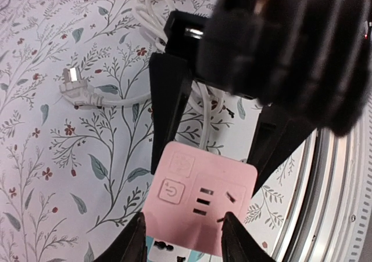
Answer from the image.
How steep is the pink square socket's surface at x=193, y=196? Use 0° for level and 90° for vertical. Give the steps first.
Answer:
Normal (right, down, forward): (0.04, -0.31, -0.95)
Up: (0.08, -0.30, -0.95)
Result: 3°.
